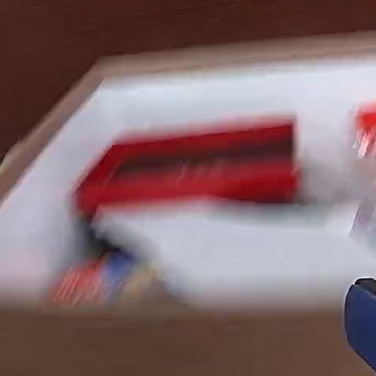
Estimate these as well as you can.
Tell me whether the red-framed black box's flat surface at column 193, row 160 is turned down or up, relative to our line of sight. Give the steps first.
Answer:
Normal (right, down, forward): [-0.13, -0.89, -0.45]
Result: Up.
